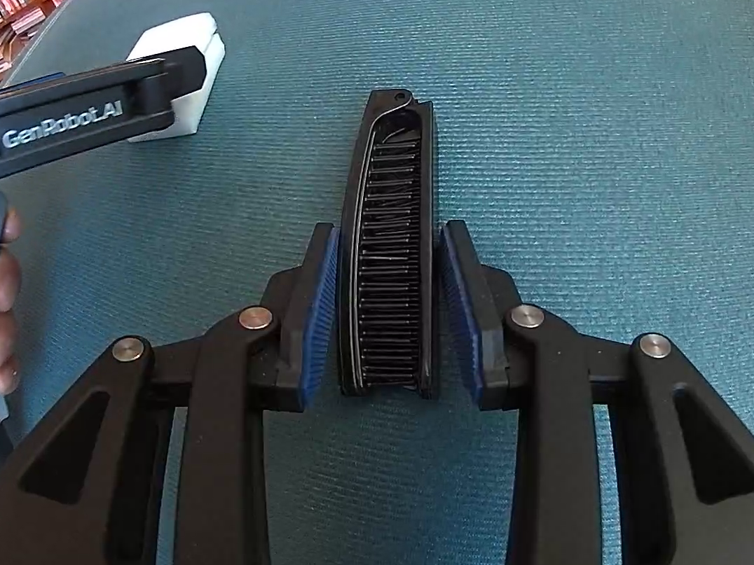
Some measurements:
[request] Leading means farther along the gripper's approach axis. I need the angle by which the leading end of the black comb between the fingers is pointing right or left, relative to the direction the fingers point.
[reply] Right by 4 deg
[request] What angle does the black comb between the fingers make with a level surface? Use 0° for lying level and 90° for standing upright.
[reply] 1 deg
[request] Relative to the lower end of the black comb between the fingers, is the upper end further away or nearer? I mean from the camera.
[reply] Further away
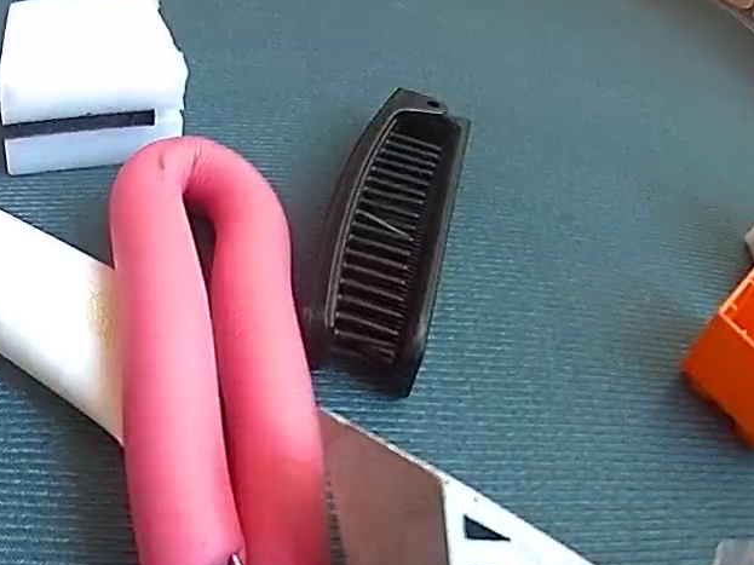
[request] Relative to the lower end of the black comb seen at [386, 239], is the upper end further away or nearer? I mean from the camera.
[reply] Further away
